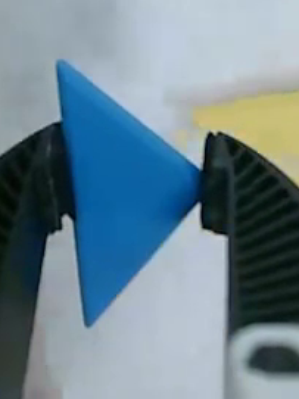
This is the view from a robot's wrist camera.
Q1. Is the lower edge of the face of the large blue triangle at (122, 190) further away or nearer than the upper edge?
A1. further away

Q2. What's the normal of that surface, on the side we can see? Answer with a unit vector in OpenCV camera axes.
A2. (0.03, 0.52, -0.85)

